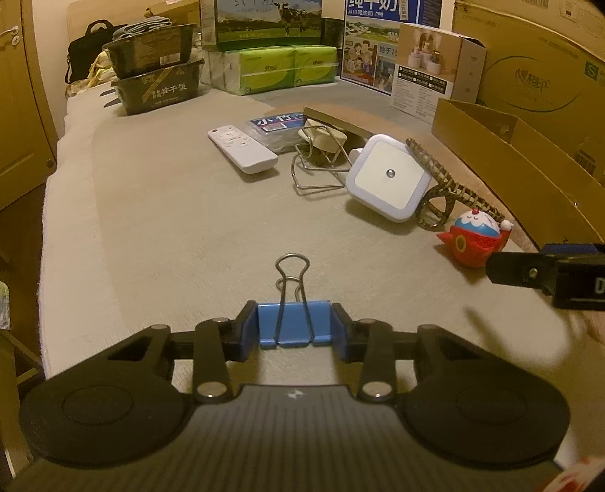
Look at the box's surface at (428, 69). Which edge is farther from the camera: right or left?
The left edge.
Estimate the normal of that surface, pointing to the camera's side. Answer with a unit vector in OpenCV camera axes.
(-0.81, 0.40, -0.44)
